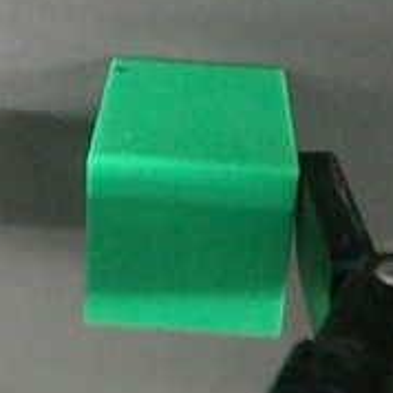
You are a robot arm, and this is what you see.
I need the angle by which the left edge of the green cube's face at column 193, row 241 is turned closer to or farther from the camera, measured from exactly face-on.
Farther by 2 deg.

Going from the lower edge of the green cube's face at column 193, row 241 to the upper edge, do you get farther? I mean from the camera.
No.

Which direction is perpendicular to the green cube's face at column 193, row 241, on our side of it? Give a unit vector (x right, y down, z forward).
x=-0.02, y=0.55, z=-0.83

